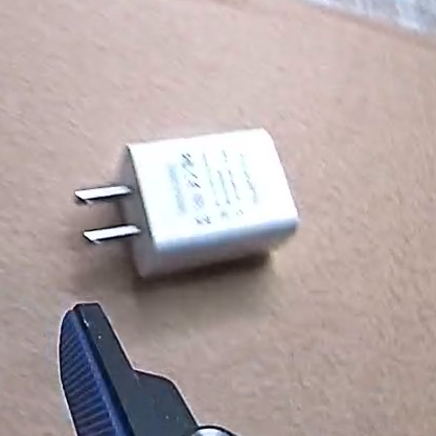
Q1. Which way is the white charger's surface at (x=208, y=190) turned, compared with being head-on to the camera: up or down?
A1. up

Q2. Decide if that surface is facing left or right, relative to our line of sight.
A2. right

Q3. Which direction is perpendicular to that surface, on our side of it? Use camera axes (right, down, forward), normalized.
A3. [0.30, -0.40, -0.87]

